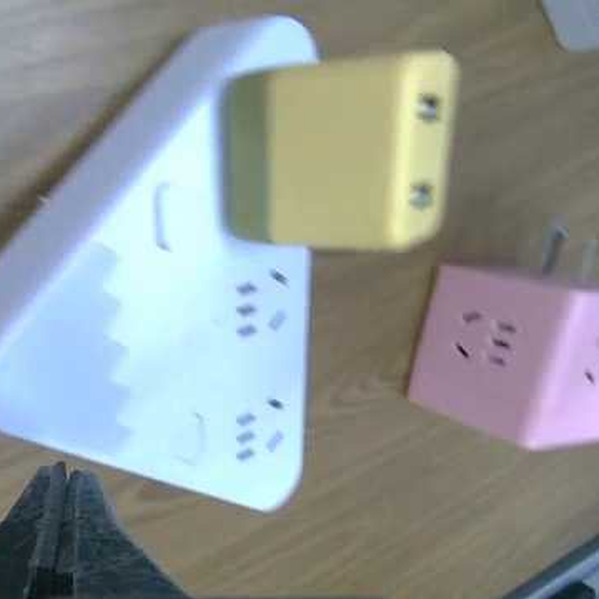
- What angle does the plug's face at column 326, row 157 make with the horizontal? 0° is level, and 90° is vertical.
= 70°
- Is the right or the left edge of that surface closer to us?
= The right edge
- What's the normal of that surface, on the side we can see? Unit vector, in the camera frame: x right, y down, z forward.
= (-0.49, 0.24, -0.84)
